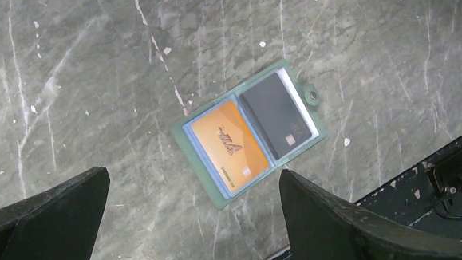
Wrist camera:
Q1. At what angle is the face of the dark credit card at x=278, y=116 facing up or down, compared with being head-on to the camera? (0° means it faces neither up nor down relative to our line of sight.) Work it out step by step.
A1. Normal (right, down, forward): x=0.35, y=-0.07, z=-0.93
Result: Up by 7 degrees.

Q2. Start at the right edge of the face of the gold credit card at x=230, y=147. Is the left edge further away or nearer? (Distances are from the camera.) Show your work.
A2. Normal (right, down, forward): x=0.28, y=-0.04, z=-0.96
Result: Nearer.

